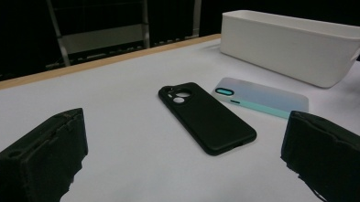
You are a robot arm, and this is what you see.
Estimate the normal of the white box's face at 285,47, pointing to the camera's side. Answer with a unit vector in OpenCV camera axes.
[-0.76, 0.37, -0.53]
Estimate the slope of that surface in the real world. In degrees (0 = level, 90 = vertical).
87 deg.
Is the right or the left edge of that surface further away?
The left edge.
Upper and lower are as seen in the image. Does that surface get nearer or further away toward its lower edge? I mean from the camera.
Further away.
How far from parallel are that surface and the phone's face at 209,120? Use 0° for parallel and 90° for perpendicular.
88 deg.
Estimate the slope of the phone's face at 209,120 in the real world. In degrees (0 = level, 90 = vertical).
1 deg.
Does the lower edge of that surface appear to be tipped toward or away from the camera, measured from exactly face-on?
Toward the camera.
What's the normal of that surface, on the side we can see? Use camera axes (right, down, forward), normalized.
[0.03, -0.83, -0.55]
